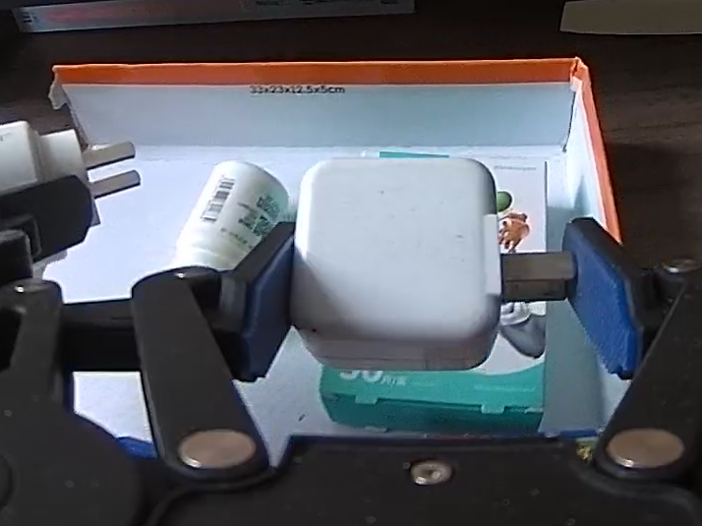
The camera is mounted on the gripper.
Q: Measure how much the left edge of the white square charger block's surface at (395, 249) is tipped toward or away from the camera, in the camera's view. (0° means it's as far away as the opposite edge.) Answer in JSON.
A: {"direction": "away", "degrees": 4}
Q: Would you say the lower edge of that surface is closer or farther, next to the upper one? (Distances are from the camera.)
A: Closer
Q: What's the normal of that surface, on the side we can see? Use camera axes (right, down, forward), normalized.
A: x=-0.11, y=-0.37, z=-0.92
